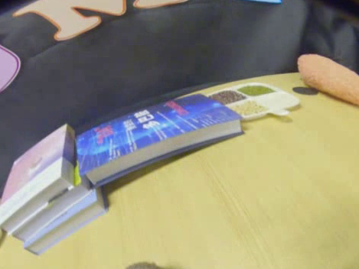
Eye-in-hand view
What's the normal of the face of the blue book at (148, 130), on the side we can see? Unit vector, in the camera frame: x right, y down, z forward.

x=-0.24, y=-0.85, z=-0.47

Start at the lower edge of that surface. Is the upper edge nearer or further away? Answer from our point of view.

Further away

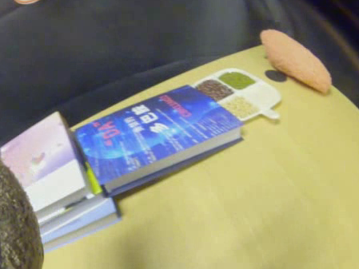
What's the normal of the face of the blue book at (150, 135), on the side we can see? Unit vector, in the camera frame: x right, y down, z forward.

x=-0.12, y=-0.77, z=-0.63

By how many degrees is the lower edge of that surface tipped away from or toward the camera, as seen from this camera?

Toward by 51 deg

